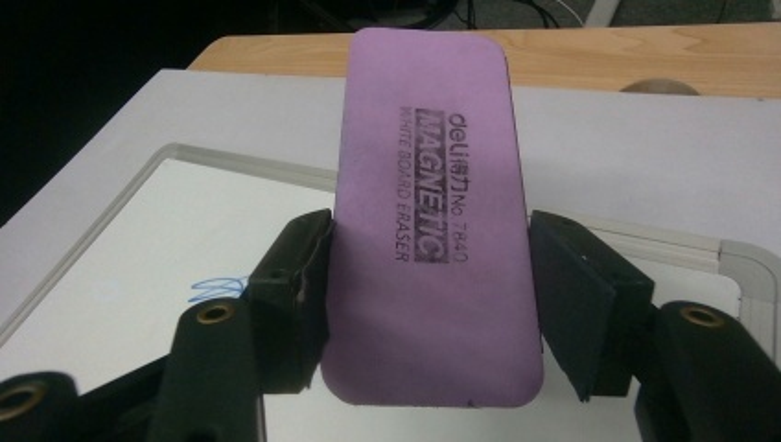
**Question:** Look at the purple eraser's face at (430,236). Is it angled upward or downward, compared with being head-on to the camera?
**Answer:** upward

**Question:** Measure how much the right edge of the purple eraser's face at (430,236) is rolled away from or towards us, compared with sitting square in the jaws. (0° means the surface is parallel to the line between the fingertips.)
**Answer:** 0°

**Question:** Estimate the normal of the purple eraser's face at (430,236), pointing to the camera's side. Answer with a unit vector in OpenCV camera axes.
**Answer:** x=0.01, y=-0.32, z=-0.95

